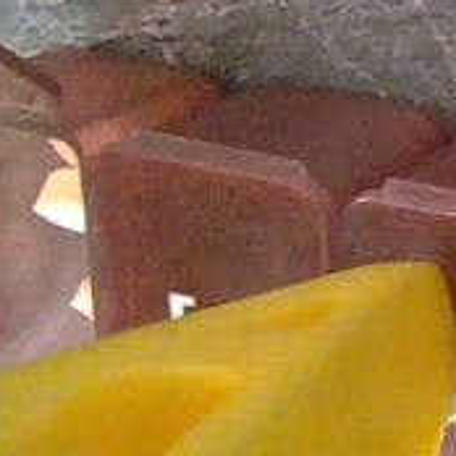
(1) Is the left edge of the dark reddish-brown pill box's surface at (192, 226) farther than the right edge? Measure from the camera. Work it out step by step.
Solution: Normal (right, down, forward): [-0.65, 0.37, -0.67]
Result: yes
